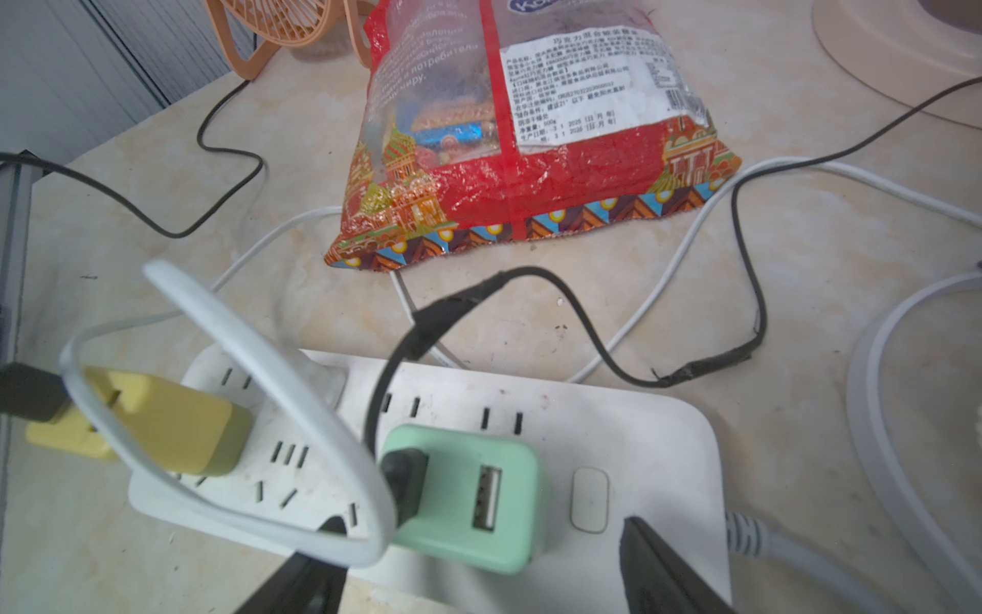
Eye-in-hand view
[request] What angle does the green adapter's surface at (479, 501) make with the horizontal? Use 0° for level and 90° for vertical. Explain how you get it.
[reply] Normal (right, down, forward): [-0.16, -0.46, -0.87]
Up: [-0.16, -0.48, -0.86]
Result: 1 deg
